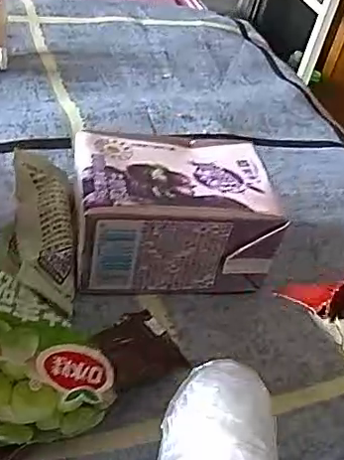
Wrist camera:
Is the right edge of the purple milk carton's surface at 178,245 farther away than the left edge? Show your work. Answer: Normal (right, down, forward): x=0.22, y=0.62, z=-0.76
Result: yep
